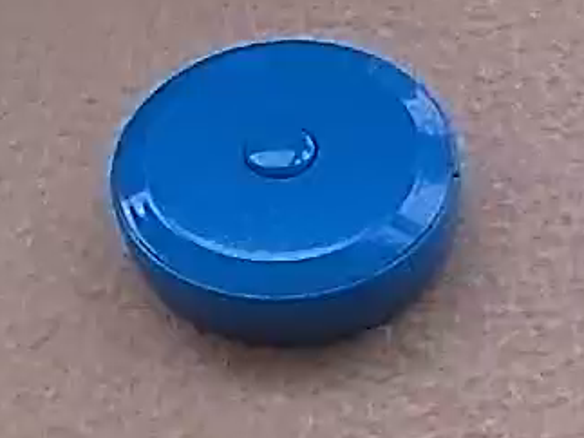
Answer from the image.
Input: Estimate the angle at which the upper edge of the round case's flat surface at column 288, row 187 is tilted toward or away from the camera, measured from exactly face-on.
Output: 38 deg away
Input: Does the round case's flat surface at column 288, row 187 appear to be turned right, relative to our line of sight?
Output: no
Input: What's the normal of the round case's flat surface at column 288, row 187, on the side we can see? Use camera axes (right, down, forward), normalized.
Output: x=-0.12, y=-0.59, z=-0.80
